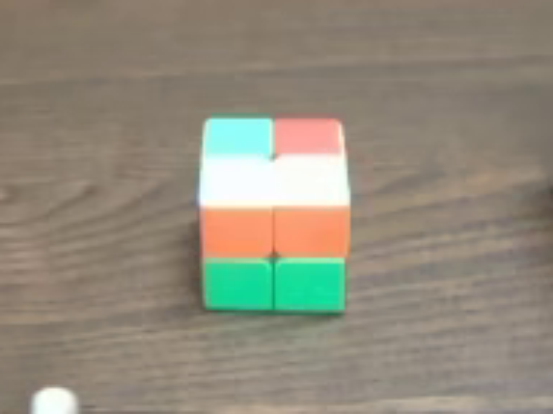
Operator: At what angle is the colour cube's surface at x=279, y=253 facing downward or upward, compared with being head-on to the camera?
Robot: down by 43 degrees
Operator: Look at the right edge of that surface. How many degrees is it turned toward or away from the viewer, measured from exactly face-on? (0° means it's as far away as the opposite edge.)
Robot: 0 degrees
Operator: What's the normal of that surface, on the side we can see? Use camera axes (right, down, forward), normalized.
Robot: (0.01, 0.65, -0.76)
